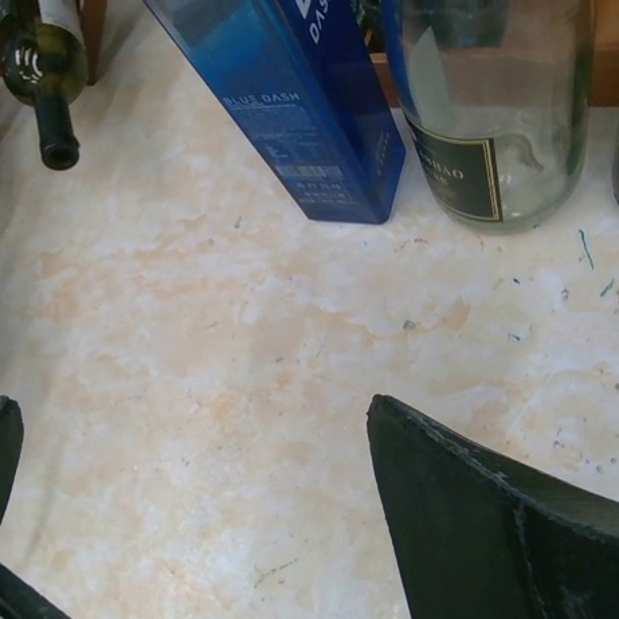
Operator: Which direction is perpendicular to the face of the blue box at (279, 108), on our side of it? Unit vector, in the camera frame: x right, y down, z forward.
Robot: x=-0.25, y=0.93, z=-0.26
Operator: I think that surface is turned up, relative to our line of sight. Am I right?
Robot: No
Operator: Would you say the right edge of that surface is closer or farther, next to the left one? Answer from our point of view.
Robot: Closer
